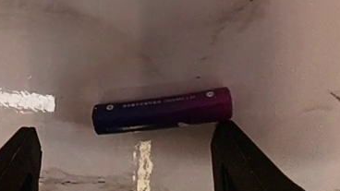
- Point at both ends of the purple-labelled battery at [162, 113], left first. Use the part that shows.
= [92, 120] and [232, 101]
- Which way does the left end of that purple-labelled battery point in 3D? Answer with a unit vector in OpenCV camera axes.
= x=-0.99, y=0.14, z=0.08
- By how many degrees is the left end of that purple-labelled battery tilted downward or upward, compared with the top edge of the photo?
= 8° downward
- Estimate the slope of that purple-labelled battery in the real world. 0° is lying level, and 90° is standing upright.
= 1°
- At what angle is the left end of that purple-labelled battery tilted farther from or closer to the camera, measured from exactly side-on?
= 6° farther from the camera
